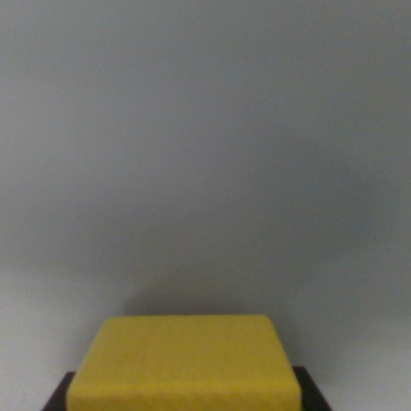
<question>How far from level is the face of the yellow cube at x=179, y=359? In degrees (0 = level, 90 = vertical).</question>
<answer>85 deg.</answer>
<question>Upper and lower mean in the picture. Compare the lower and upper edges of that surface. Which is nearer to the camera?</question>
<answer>Lower.</answer>
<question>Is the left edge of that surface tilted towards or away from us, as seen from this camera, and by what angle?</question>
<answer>Away by 1 deg.</answer>
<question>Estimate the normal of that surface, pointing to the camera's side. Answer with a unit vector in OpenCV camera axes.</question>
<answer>x=0.01, y=-0.98, z=-0.21</answer>
